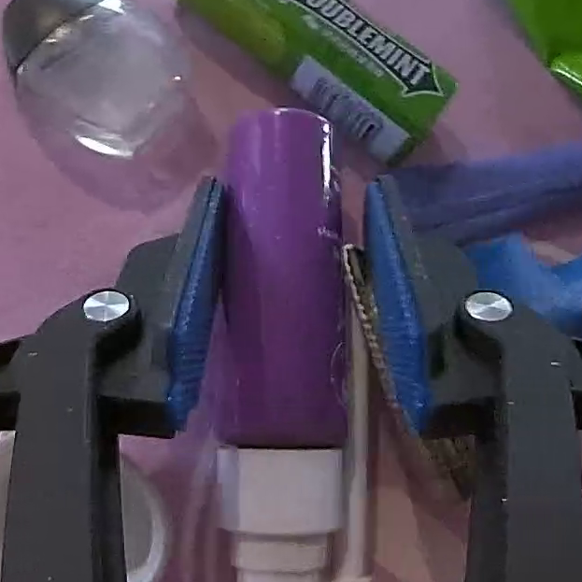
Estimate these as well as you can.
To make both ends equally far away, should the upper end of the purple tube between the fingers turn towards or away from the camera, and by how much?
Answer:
Turn it towards the camera by 10 deg
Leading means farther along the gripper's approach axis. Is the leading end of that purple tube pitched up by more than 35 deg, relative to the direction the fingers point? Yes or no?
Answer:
Yes
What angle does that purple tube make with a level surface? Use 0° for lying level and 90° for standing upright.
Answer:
8 deg
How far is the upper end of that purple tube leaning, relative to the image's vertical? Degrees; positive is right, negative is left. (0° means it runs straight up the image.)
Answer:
1
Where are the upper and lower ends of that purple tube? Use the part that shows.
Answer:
(x=287, y=108) and (x=279, y=449)
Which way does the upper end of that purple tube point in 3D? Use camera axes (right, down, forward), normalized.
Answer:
[0.02, -0.99, 0.14]
